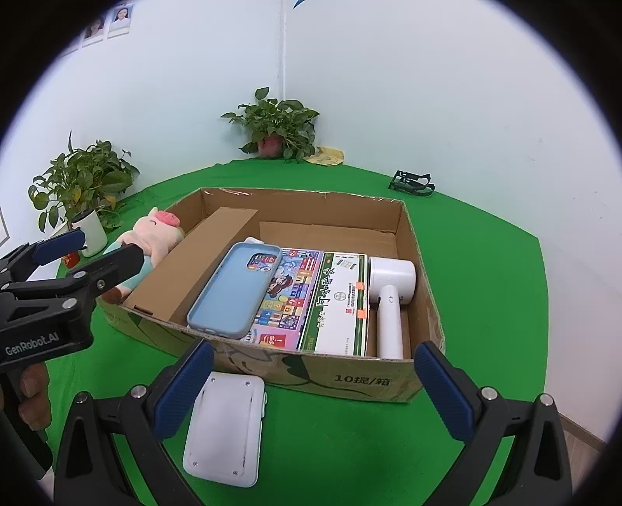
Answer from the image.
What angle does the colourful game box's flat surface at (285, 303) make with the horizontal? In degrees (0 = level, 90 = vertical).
3°
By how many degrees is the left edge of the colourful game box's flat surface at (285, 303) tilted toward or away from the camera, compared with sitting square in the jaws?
1° away
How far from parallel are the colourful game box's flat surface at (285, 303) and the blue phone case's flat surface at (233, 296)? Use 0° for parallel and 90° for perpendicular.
4°
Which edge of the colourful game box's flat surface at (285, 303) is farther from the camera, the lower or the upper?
Upper
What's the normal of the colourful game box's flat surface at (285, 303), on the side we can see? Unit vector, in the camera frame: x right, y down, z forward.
[-0.02, -0.82, -0.57]
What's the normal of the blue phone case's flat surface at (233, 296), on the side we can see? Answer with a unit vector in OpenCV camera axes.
[0.05, -0.83, -0.56]
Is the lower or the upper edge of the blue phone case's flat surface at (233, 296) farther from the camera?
Upper
